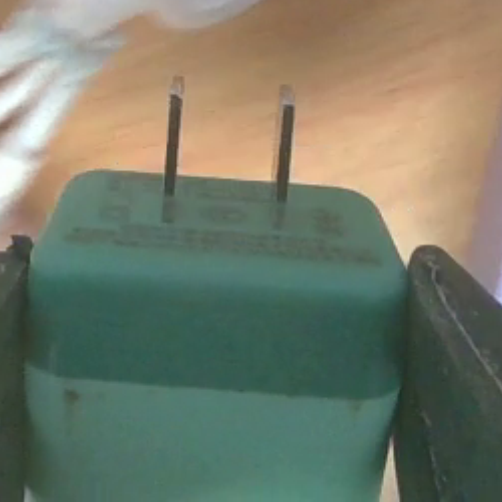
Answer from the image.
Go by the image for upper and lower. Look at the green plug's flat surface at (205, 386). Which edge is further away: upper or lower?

lower

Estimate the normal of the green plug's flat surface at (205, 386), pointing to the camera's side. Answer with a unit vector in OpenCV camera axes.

x=0.04, y=0.36, z=-0.93

